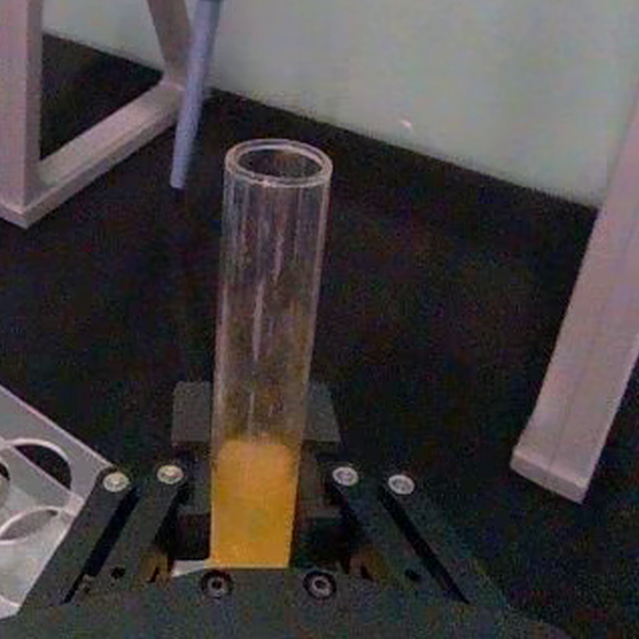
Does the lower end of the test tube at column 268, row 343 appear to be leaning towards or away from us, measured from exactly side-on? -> Away from us
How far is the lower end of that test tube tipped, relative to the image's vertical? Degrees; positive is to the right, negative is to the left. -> -6
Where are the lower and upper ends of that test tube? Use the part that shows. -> column 245, row 568 and column 289, row 140
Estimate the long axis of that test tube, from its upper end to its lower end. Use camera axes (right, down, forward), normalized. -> [-0.12, 0.83, 0.54]
